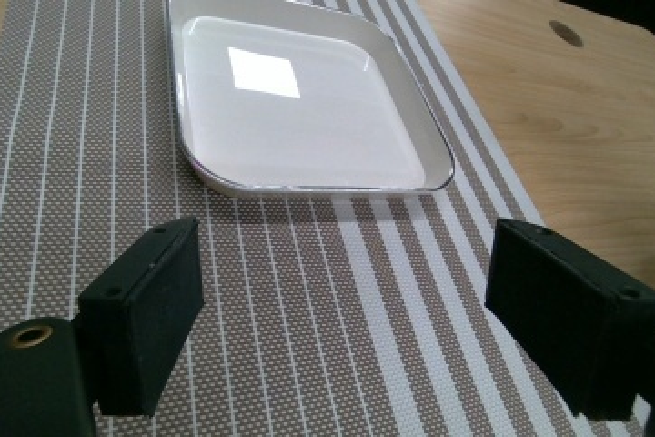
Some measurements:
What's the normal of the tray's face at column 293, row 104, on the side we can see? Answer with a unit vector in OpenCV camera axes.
(0.37, -0.51, -0.78)
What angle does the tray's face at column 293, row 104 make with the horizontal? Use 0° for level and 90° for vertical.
0 degrees.
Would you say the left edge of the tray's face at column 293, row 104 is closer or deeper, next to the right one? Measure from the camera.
Closer.
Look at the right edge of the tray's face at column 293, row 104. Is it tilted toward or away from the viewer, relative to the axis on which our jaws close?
Away.
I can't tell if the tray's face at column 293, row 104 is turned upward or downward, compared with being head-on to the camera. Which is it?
Up.
